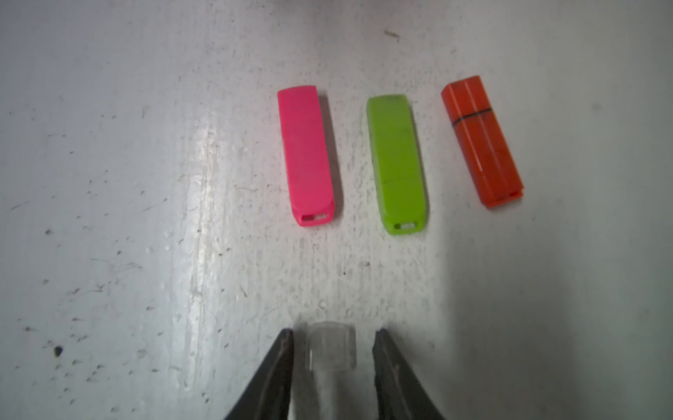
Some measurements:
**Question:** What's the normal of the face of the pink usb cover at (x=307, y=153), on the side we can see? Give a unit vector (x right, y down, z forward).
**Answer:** x=0.07, y=-0.14, z=-0.99

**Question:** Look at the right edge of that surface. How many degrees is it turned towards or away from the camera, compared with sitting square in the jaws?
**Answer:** Away by 4°.

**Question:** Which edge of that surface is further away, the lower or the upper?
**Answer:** Upper.

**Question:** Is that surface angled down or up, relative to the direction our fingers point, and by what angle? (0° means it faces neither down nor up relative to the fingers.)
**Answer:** Up by 35°.

